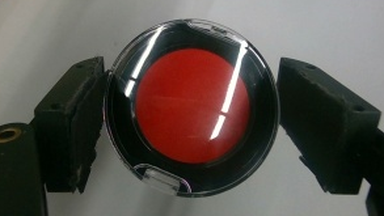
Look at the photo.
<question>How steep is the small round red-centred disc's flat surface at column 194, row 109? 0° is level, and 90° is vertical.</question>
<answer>5°</answer>
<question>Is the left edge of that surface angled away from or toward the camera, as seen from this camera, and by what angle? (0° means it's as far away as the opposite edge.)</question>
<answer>5° toward</answer>
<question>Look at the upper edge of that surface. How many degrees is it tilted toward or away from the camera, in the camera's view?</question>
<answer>4° away</answer>
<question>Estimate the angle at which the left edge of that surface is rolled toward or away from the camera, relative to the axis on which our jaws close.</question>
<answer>0°</answer>
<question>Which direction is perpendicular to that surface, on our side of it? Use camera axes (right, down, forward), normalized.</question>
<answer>(0.08, -0.08, -0.99)</answer>
